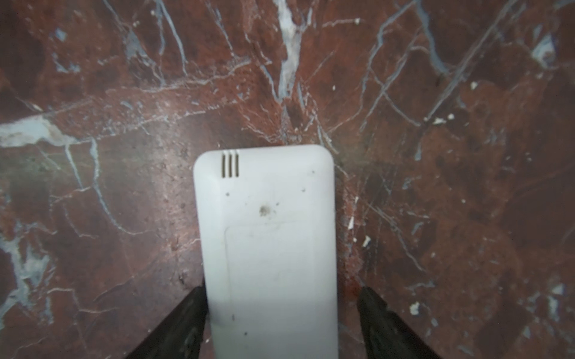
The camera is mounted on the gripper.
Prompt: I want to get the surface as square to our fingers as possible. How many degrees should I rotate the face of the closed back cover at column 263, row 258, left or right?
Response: Turn it 3 degrees left.

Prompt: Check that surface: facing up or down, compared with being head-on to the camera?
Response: Down.

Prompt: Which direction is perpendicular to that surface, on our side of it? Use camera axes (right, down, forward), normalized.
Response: [0.09, 0.12, -0.99]

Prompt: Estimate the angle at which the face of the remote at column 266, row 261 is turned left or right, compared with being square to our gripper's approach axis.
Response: 2 degrees right.

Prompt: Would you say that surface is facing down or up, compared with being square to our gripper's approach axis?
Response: Up.

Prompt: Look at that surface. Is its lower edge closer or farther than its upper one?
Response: Farther.

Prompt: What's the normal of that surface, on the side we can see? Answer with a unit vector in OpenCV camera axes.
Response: [0.09, 0.12, -0.99]

